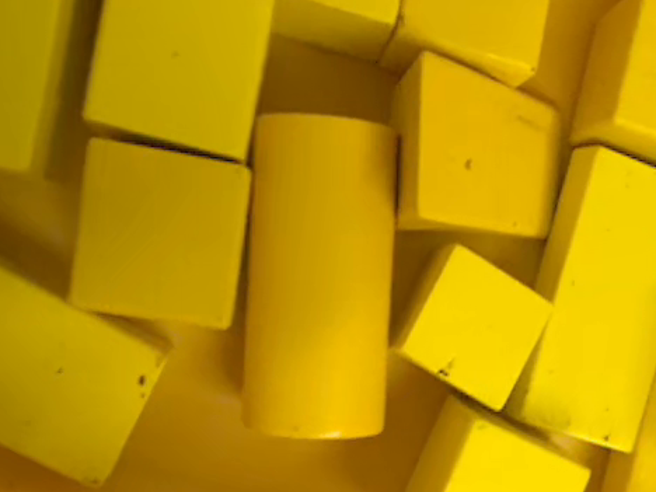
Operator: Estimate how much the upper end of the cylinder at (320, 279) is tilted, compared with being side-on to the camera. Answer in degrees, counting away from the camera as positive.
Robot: -2
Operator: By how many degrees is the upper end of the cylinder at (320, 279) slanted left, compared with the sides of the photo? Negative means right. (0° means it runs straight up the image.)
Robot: -3
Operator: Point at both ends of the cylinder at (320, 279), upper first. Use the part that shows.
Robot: (330, 115) and (311, 440)
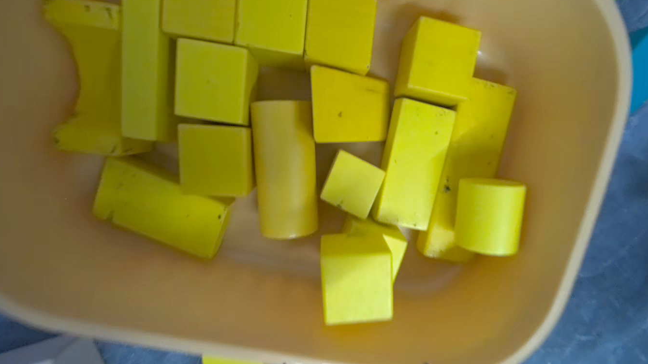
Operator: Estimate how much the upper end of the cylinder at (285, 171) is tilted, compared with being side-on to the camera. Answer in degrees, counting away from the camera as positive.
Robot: -5
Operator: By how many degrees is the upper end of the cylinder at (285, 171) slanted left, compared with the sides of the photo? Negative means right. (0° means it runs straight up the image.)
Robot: 6
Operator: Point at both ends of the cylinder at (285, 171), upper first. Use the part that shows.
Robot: (278, 100) and (292, 238)
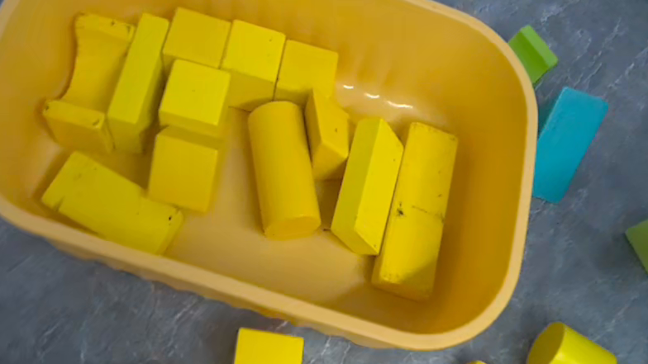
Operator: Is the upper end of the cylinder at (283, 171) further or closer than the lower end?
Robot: Further
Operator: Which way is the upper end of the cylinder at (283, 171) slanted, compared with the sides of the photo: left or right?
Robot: Left
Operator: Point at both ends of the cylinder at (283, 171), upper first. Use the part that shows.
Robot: (272, 101) and (294, 238)
